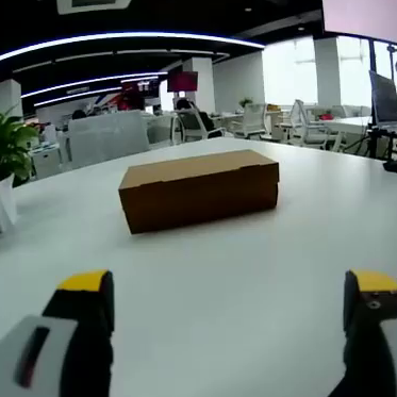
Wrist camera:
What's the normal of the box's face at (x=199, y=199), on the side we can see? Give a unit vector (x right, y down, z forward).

x=0.16, y=0.37, z=-0.91

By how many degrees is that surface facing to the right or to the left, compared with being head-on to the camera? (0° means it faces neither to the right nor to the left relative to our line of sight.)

To the right by 11 deg.

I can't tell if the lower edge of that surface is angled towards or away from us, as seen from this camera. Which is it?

Away from us.

